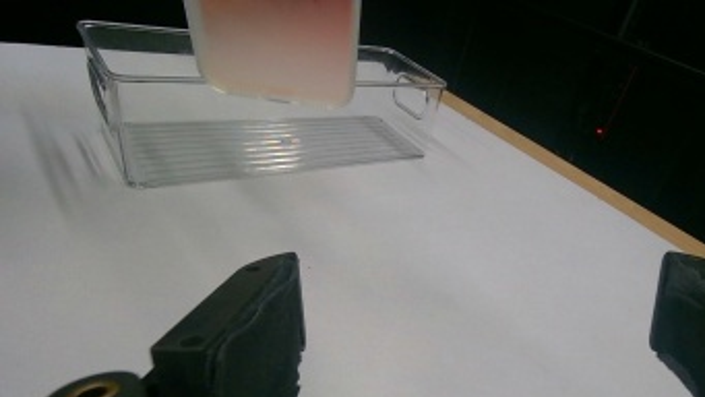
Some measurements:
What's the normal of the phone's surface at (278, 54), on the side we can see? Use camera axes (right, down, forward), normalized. x=-0.17, y=0.47, z=-0.86
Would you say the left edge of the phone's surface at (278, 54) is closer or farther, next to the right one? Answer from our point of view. Farther
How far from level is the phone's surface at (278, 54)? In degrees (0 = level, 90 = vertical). 89°
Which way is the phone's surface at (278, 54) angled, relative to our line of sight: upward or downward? Downward
